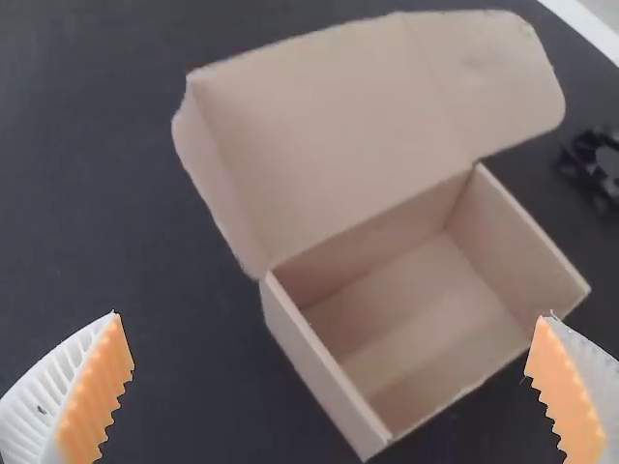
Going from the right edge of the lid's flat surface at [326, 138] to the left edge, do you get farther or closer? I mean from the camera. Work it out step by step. Normal (right, down, forward): x=0.37, y=-0.03, z=-0.93
Result: Closer.
